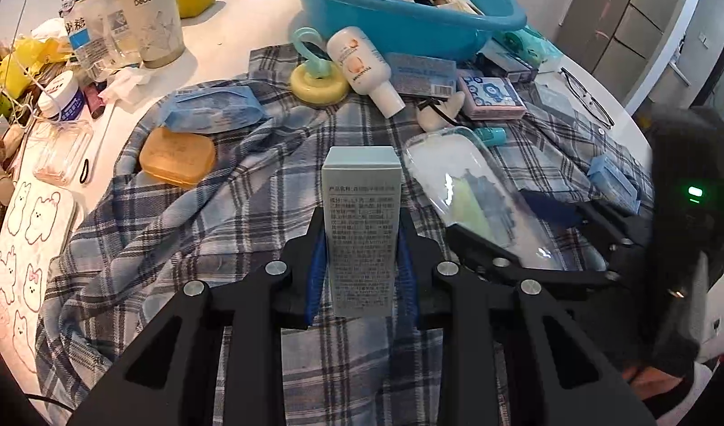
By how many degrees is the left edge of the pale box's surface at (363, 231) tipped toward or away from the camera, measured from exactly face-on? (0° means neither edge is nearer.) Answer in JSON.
{"direction": "toward", "degrees": 1}

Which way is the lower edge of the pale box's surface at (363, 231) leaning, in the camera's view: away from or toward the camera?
away

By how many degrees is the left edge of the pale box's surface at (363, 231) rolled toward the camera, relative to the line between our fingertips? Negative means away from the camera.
0

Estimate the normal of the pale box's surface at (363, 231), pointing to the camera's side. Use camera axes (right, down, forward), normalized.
(0.01, 0.33, -0.94)

